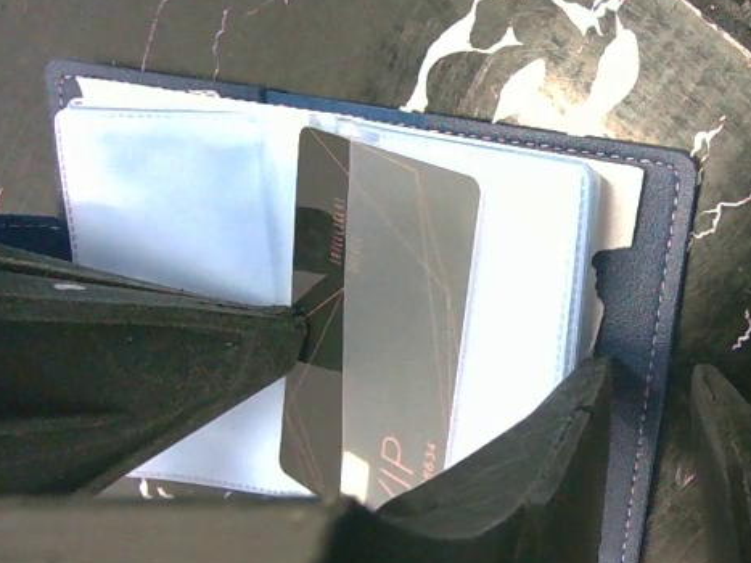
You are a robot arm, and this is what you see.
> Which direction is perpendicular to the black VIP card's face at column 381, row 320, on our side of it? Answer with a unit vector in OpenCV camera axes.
(-0.56, 0.19, -0.81)
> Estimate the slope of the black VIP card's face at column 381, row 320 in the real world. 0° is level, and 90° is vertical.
2 deg
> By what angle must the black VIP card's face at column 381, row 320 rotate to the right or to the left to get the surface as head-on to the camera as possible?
turn it right by 35 deg
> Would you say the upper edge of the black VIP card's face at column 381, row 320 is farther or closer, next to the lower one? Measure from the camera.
closer
